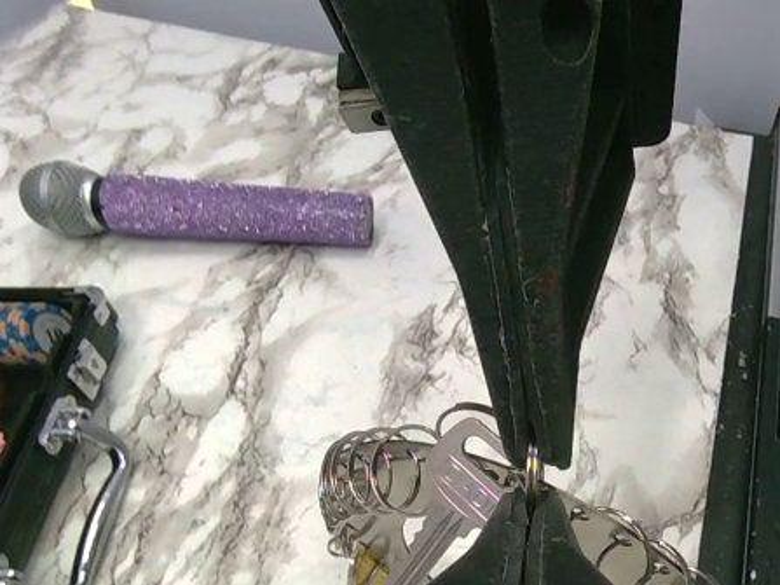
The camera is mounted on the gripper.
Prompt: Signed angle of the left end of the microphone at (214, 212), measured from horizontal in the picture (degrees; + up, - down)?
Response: 4

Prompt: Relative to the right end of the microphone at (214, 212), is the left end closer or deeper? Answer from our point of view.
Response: Deeper

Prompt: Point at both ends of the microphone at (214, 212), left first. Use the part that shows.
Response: (19, 196) and (372, 224)

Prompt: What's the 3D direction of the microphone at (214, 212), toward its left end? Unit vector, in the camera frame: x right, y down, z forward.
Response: (-0.99, -0.05, 0.14)

